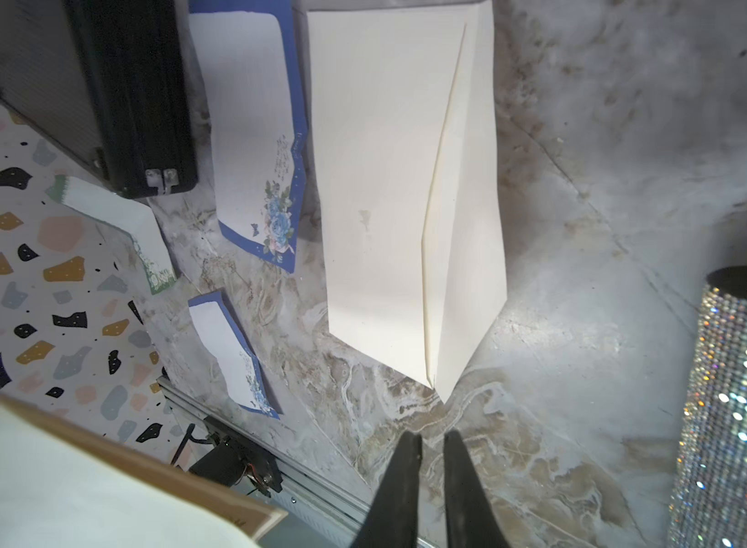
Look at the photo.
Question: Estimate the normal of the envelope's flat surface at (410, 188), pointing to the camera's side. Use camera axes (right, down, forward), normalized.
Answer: (-0.63, 0.35, -0.70)

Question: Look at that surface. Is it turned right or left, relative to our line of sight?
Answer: Left

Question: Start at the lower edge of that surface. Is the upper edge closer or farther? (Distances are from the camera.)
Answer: Closer

